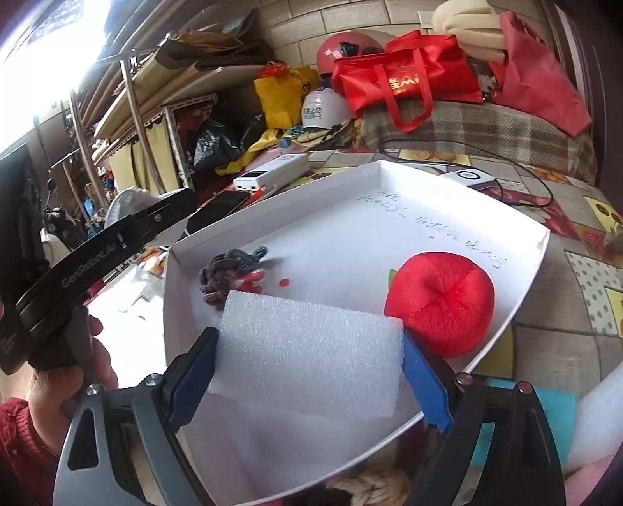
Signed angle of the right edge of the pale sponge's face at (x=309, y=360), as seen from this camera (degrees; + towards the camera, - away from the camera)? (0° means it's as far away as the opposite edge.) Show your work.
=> Normal (right, down, forward): [0.00, -0.41, -0.91]
Result: 0
